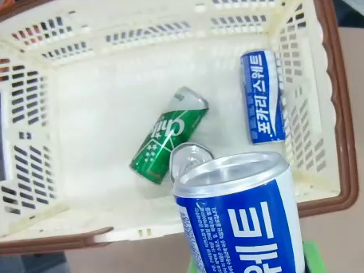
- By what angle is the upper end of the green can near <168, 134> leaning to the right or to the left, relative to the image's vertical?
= 35° right
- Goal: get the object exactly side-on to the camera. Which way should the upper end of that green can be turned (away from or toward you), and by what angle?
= Turn it 1° away from me
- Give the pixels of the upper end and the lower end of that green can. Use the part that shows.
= <198, 93> and <141, 176>
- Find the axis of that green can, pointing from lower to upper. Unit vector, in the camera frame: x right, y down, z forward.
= [0.57, -0.82, 0.01]
